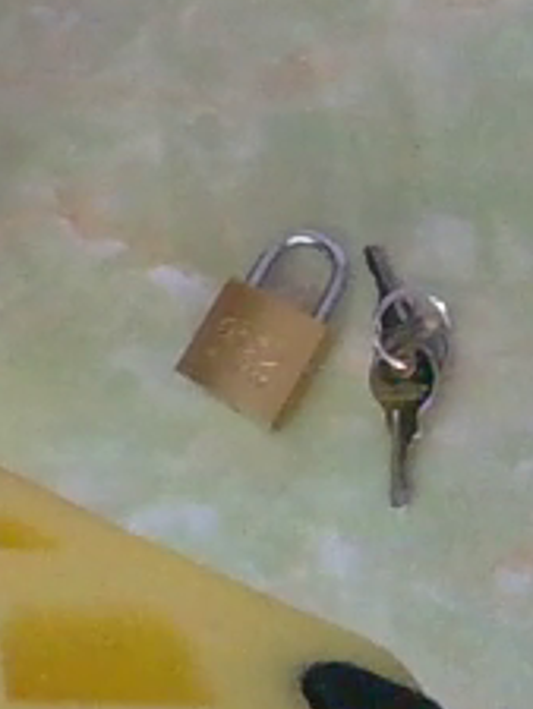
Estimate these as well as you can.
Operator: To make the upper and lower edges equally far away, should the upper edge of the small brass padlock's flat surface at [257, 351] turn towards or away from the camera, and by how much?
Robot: turn it 18° towards the camera
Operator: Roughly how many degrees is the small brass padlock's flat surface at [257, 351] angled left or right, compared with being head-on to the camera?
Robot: 19° left
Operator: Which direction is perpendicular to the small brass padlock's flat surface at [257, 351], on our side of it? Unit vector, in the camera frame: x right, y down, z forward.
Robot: (-0.31, -0.28, -0.91)
